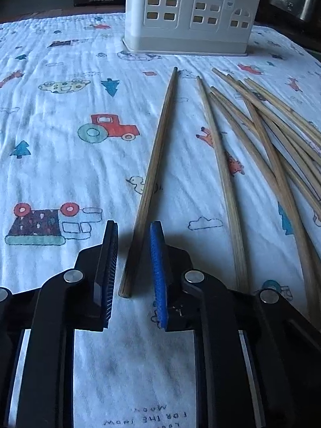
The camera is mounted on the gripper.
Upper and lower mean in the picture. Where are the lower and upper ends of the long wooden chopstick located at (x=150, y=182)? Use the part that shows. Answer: (x=122, y=297) and (x=175, y=67)
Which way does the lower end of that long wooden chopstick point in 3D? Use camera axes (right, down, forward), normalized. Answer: [-0.16, 0.85, -0.50]
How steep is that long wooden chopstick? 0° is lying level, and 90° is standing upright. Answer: 1°
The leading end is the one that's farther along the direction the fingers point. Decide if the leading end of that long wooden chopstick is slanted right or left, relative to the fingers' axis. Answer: Right
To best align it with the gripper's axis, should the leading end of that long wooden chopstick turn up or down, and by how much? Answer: Turn it 34° down
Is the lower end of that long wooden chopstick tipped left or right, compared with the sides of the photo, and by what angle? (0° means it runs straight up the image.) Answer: 13° left
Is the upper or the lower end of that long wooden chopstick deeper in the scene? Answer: Upper
